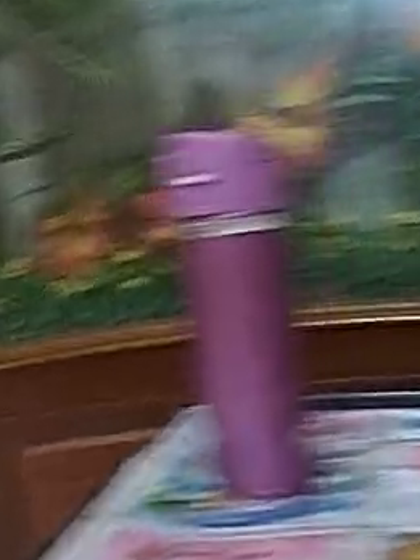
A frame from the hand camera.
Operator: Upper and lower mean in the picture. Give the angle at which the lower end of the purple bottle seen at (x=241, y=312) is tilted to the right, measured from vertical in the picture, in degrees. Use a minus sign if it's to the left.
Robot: 8
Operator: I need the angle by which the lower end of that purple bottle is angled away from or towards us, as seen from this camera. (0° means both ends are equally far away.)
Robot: 10 degrees away
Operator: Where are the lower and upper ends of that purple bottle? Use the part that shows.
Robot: (x=266, y=500) and (x=217, y=127)
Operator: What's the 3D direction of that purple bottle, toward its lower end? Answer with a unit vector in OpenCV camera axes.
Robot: (0.14, 0.98, 0.12)
